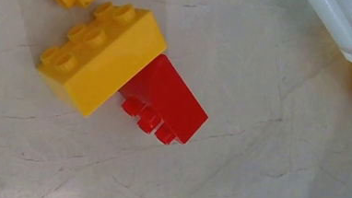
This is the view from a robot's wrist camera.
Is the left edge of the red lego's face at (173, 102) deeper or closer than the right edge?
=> Closer.
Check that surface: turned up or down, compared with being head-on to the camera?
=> Down.
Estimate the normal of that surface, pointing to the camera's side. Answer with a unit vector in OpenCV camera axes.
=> (0.63, 0.30, -0.72)
